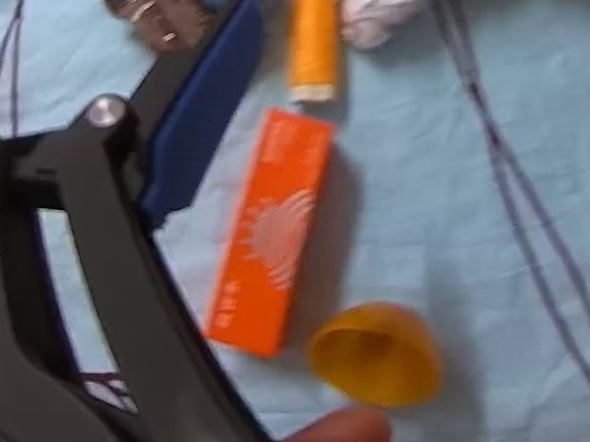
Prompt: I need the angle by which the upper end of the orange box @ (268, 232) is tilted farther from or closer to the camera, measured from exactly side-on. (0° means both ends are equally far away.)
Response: 1 deg farther from the camera

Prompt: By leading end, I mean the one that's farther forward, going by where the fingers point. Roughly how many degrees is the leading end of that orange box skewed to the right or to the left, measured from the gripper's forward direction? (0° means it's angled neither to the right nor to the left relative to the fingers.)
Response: 12 deg to the right

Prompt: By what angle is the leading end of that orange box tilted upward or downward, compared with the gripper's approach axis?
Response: 30 deg upward

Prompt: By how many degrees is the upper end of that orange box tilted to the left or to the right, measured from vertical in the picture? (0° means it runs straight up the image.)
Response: 17 deg to the right

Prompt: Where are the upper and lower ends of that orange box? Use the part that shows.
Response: (304, 115) and (235, 348)

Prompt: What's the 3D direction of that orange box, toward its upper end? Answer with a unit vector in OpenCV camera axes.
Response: (0.29, -0.96, 0.05)

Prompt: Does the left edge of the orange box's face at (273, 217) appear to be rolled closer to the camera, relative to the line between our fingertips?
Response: Yes

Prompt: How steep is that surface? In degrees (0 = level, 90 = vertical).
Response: 0 deg

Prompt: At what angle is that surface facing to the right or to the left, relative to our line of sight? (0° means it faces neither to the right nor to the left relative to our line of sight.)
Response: 3 deg to the left

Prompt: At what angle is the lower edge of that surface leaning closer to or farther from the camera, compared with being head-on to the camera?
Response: 4 deg closer to the camera

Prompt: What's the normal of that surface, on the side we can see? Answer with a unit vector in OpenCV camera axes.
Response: (-0.02, -0.06, -1.00)

